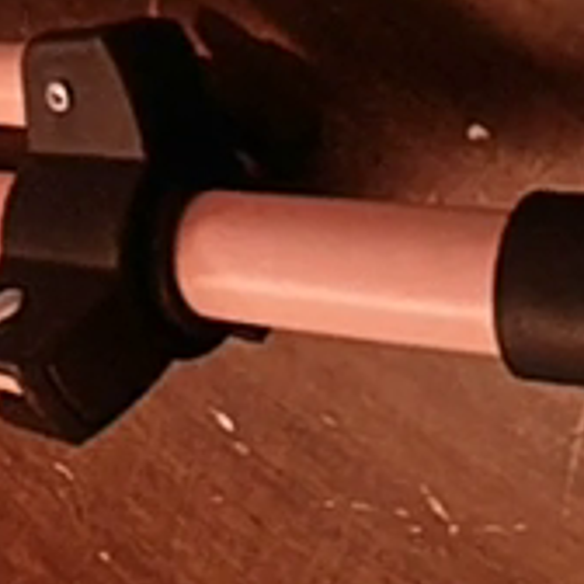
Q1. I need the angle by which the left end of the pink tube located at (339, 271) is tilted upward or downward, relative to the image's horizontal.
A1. 7 degrees up

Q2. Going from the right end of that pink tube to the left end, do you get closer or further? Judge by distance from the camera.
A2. further

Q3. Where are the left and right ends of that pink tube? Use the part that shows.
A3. (177, 249) and (502, 291)

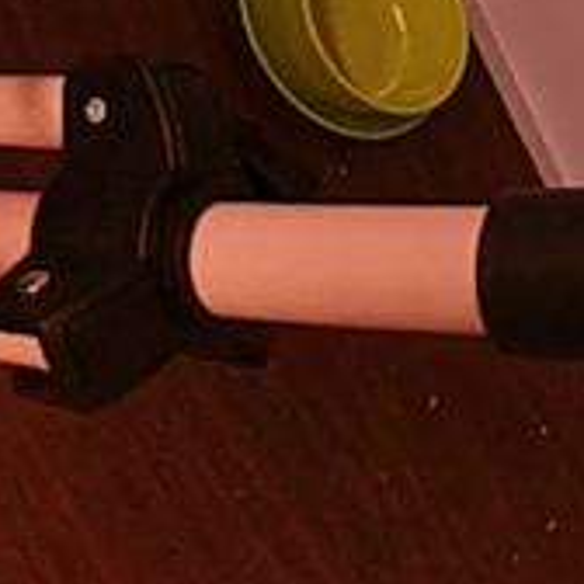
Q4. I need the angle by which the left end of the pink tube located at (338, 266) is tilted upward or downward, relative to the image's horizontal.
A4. 1 degree up

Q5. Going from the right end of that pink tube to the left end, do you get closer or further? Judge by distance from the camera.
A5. further

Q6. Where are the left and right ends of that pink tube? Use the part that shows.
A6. (192, 261) and (485, 268)

